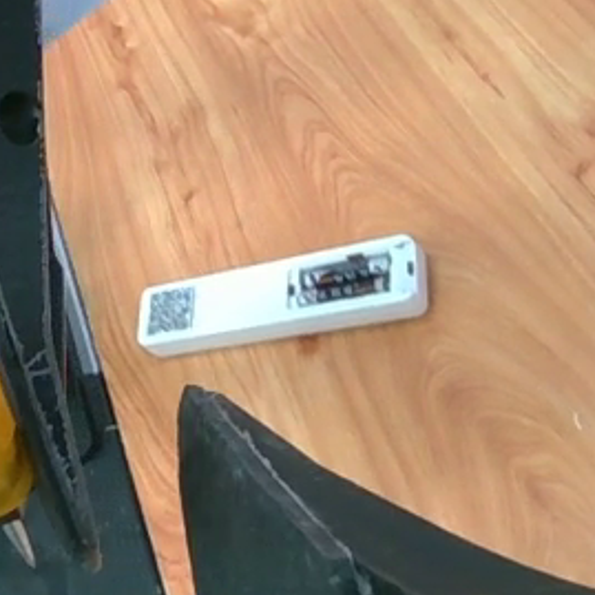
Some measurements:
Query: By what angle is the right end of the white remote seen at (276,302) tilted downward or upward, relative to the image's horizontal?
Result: up by 11°
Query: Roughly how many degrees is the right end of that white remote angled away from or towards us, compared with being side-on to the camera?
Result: towards by 23°
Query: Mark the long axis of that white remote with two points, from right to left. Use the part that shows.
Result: (427,273) and (136,328)
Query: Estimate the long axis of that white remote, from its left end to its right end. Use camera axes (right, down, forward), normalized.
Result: (0.91, -0.18, -0.37)
